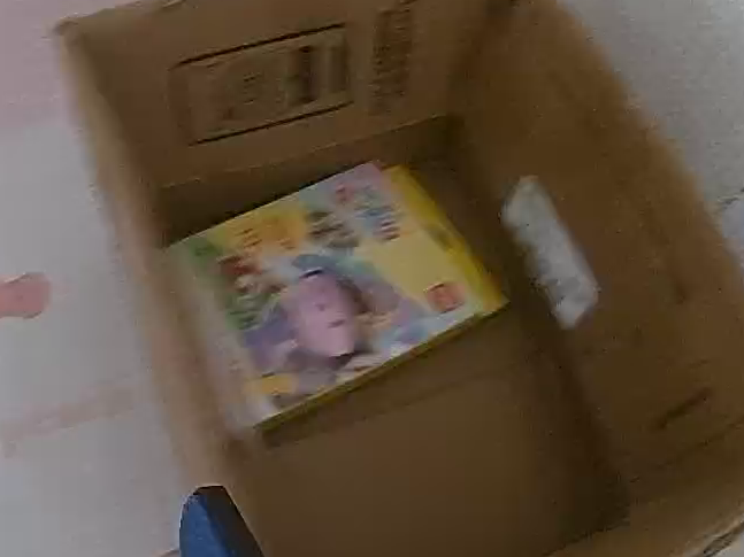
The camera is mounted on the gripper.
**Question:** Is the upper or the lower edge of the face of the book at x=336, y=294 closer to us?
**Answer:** Lower.

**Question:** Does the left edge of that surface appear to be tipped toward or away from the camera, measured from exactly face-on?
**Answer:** Toward.

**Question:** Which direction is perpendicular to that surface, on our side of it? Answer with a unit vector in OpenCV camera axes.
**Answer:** (0.18, -0.52, -0.84)

